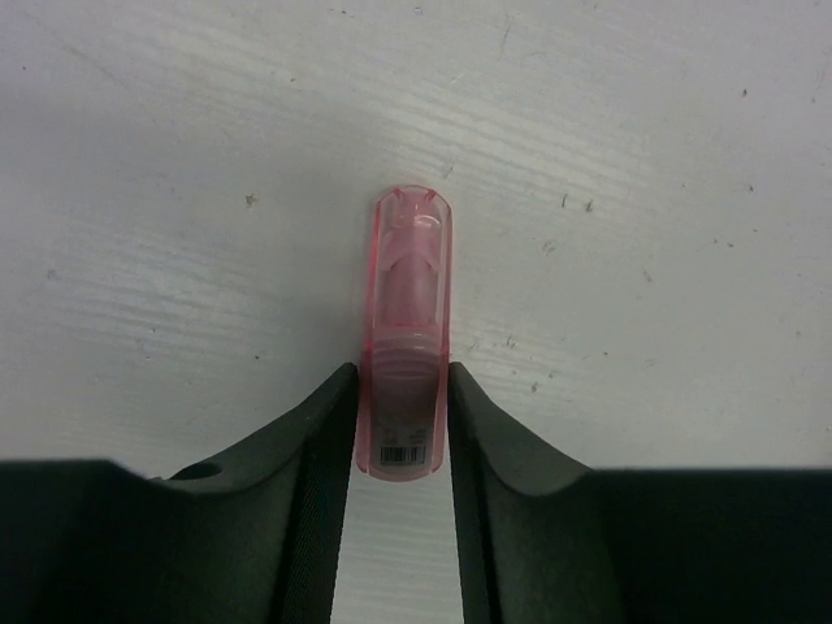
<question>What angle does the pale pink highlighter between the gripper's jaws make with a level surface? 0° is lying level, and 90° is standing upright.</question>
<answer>13 degrees.</answer>
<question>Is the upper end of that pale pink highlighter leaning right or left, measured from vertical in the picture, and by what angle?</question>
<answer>Right by 4 degrees.</answer>
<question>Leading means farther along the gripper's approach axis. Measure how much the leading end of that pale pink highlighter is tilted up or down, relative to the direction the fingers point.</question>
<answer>Up by 45 degrees.</answer>
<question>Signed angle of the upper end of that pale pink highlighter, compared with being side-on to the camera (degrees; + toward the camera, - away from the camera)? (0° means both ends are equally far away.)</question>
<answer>5</answer>
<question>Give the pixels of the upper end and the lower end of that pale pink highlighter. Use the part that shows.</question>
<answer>(416, 185) and (396, 481)</answer>
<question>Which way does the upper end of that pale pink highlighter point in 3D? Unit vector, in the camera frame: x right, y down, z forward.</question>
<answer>x=0.07, y=-1.00, z=-0.04</answer>
